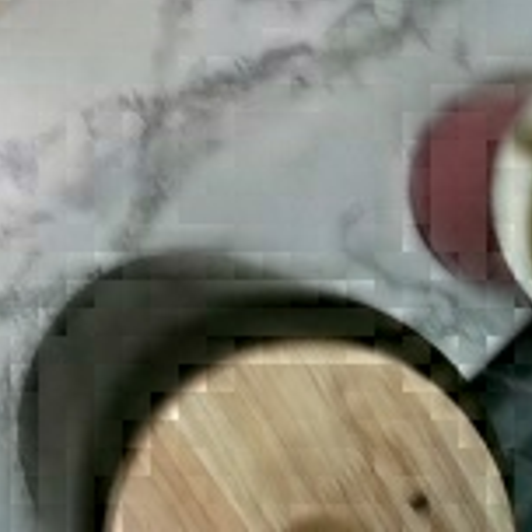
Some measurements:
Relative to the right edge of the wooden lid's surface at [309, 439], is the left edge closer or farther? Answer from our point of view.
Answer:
closer
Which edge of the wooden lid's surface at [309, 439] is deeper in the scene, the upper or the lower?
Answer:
lower
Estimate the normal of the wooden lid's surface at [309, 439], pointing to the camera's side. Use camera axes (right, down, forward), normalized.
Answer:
x=0.38, y=0.11, z=-0.92
